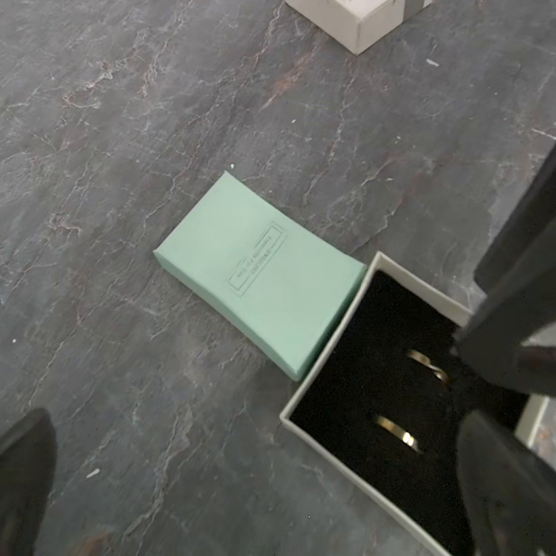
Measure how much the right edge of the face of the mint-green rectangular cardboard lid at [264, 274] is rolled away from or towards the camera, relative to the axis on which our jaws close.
6 deg towards the camera

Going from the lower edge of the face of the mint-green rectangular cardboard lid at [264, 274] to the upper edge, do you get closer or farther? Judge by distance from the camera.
farther

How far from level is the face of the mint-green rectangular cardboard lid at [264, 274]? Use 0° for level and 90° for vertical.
1 deg

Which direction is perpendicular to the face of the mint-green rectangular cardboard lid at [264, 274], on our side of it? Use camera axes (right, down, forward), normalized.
x=-0.06, y=-0.33, z=-0.94

